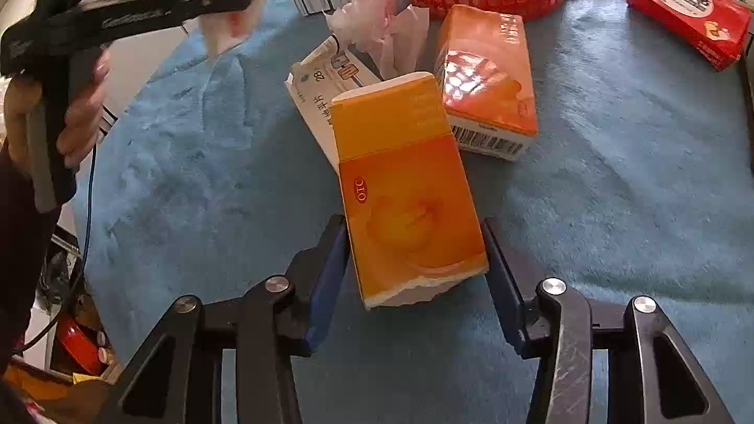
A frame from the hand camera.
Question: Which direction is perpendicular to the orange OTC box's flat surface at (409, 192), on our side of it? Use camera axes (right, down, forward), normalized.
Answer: x=-0.14, y=-0.14, z=-0.98

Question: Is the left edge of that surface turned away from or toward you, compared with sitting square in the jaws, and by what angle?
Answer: away by 2 deg

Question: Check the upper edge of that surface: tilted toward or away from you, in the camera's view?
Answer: away

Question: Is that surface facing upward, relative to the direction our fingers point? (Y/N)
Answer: Y

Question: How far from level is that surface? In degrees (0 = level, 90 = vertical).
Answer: 18 deg

